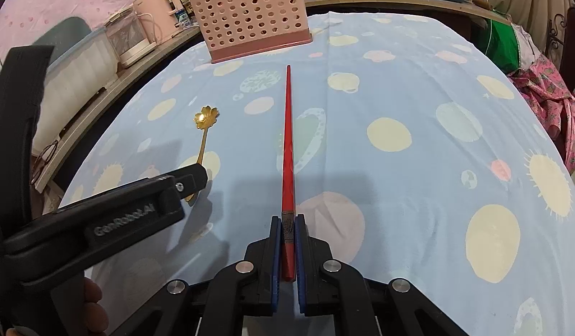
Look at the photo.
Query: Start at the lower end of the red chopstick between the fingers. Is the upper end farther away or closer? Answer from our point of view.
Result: farther away
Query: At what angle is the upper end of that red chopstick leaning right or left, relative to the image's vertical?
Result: 0°
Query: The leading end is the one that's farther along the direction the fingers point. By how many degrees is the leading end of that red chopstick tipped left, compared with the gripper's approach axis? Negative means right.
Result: 0
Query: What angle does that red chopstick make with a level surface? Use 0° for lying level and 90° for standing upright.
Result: 0°
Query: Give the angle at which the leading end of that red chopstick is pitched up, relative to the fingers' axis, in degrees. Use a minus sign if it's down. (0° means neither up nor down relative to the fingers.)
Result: 35
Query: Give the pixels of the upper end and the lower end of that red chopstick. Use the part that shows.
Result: (288, 65) and (288, 281)
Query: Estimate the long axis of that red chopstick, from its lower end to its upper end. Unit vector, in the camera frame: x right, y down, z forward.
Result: x=0.00, y=-0.76, z=0.65
